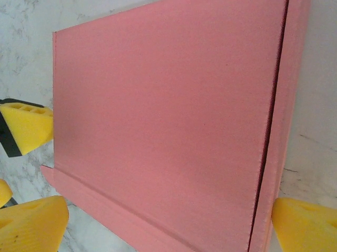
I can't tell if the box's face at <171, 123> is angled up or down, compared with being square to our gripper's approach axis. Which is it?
up
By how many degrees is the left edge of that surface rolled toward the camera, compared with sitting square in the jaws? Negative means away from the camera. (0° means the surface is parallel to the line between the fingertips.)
-38
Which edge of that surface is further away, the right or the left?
the left edge
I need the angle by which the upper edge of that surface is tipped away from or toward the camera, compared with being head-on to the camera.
toward the camera by 2 degrees
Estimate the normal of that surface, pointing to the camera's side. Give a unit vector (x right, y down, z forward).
[-0.63, 0.03, -0.78]
